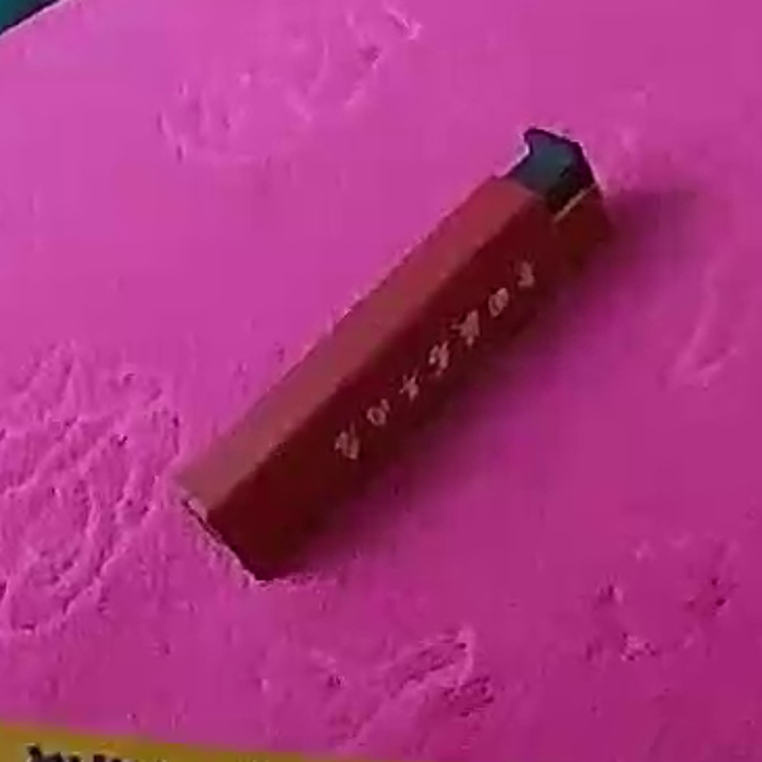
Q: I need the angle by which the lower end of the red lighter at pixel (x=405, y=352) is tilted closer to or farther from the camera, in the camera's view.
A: 13° closer.
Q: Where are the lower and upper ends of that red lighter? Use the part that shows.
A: (x=215, y=543) and (x=593, y=159)
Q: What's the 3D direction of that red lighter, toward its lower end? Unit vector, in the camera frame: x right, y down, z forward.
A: [-0.69, 0.70, -0.18]
